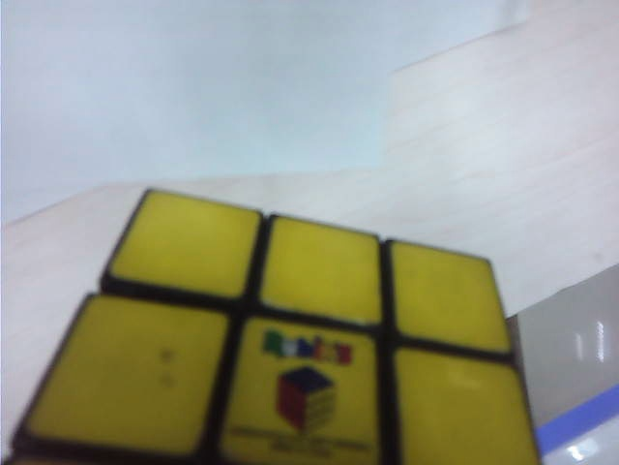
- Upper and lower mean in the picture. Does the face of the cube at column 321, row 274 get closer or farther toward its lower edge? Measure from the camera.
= closer
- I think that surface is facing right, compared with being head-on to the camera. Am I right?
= yes
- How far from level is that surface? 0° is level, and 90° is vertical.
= 67 deg
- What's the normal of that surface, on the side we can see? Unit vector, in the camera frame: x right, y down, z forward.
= (0.21, -0.70, -0.68)
